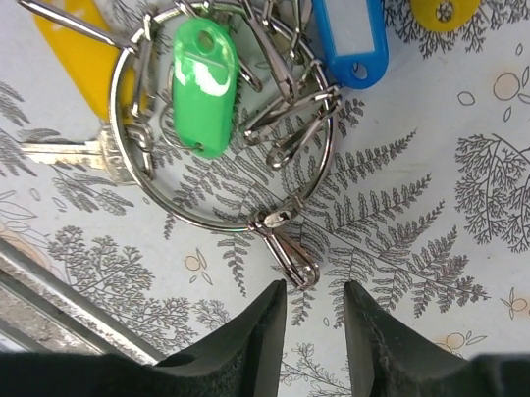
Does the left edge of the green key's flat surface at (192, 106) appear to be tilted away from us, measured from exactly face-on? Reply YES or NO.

YES

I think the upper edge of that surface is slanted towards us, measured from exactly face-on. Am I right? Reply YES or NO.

YES

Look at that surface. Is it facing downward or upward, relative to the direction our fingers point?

Upward.

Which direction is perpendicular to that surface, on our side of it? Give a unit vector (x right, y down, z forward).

(-0.34, 0.51, -0.79)

